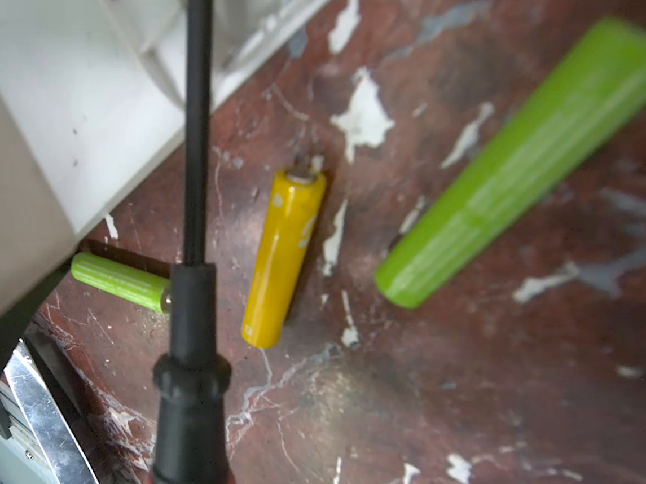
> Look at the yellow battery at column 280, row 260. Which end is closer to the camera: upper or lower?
the upper end
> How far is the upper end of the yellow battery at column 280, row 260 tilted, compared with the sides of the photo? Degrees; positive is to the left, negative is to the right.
-14
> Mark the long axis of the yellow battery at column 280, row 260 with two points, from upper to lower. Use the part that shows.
column 303, row 167 and column 258, row 347
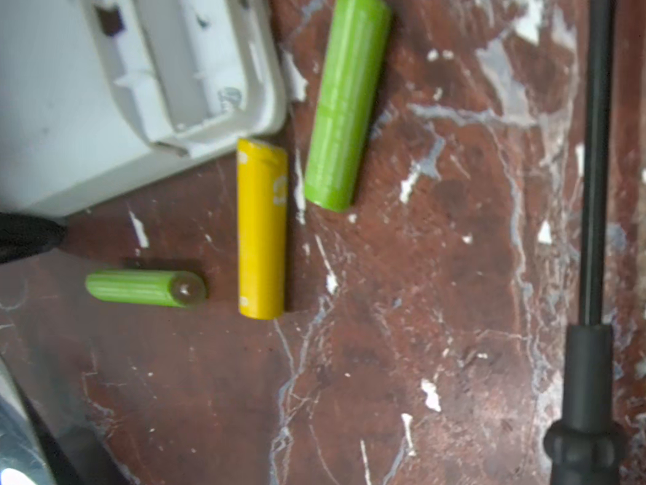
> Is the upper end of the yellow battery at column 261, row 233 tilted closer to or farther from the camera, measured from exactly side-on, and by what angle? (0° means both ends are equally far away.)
closer to the camera by 8 degrees
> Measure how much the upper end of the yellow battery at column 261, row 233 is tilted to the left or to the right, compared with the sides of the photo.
to the left by 1 degree
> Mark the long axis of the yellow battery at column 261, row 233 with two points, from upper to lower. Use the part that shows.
column 260, row 141 and column 262, row 319
